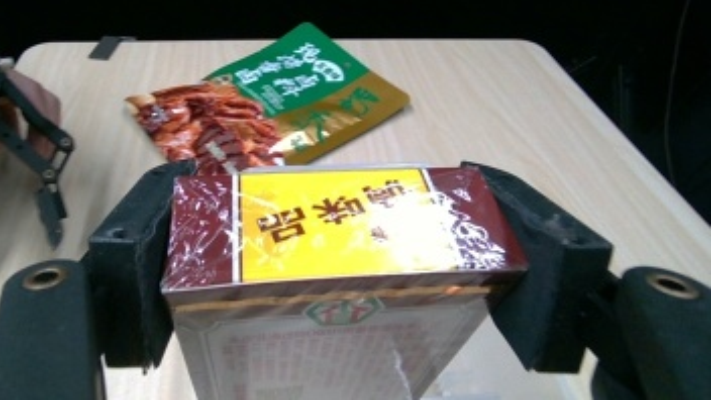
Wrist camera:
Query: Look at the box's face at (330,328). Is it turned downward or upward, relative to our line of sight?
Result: downward
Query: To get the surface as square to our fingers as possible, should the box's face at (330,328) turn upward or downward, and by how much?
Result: turn it upward by 25 degrees
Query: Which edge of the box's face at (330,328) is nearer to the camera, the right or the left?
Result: the left edge
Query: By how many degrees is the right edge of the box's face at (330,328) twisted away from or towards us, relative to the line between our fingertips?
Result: away from us by 6 degrees
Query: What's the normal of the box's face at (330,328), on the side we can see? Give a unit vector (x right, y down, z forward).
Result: x=0.21, y=0.74, z=-0.63
